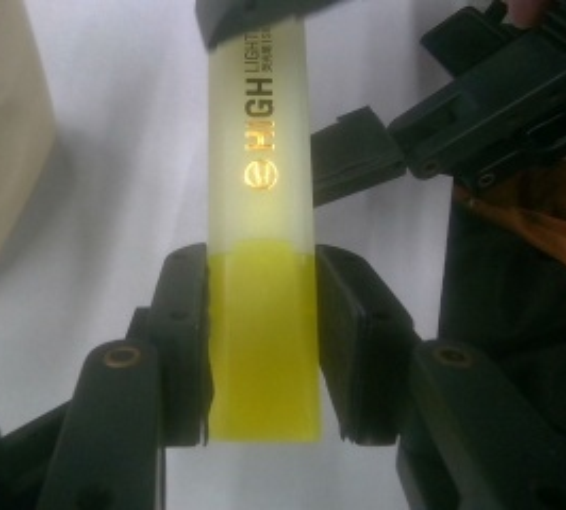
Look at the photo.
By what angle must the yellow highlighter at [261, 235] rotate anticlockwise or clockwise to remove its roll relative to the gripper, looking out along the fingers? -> Turn it clockwise by 1 degree
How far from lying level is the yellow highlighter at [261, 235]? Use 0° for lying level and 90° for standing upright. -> 5 degrees
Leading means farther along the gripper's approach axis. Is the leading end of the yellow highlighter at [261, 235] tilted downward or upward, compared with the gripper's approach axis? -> Up
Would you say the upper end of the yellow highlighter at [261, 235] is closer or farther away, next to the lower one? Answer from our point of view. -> Farther away
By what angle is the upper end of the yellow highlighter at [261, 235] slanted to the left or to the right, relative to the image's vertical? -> Left by 2 degrees
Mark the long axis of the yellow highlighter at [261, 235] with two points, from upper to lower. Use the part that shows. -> [252, 22] and [268, 440]
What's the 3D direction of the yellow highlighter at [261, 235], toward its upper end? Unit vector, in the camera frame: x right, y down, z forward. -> [-0.05, -0.98, 0.19]
